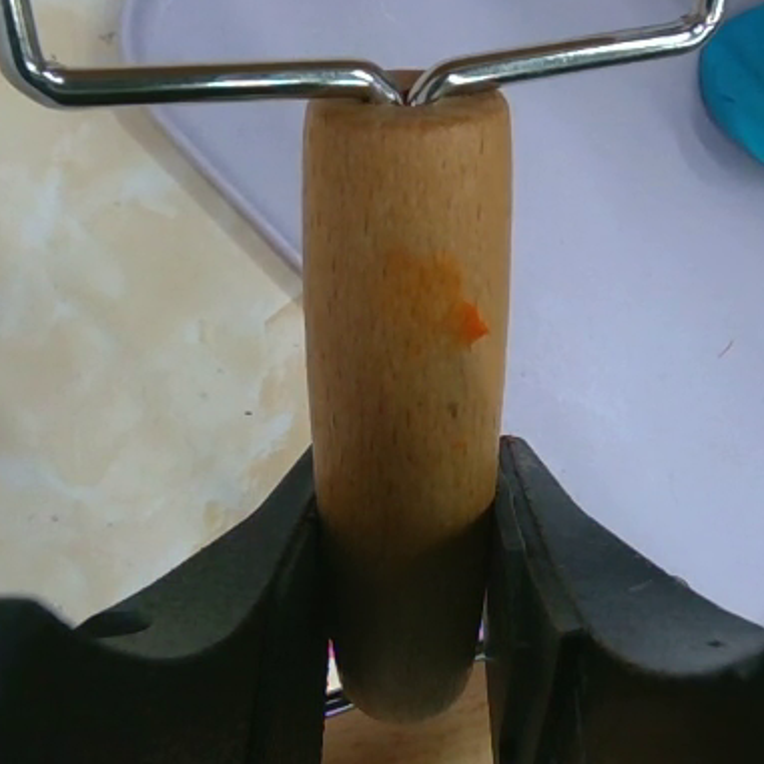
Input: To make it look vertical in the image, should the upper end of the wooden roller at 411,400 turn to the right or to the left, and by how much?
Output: turn it 2 degrees to the left
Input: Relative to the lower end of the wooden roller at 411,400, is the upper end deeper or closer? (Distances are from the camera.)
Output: closer
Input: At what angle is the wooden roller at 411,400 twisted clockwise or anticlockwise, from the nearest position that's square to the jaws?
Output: 2 degrees clockwise
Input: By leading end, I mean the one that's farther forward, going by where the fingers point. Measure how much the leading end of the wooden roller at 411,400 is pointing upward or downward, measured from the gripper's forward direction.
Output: 64 degrees upward
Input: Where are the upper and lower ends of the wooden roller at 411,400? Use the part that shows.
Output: 421,91 and 400,720
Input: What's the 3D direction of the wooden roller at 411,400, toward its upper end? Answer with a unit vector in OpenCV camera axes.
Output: (0.02, -0.90, -0.44)
